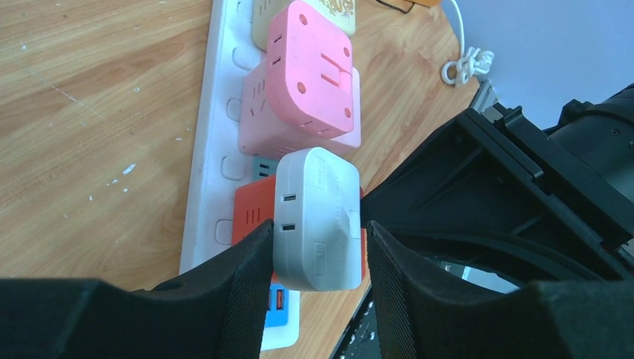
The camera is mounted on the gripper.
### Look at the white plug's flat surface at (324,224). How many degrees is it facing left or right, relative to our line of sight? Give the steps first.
Normal (right, down, forward): (0.75, -0.15, -0.65)
Result: Right by 50 degrees

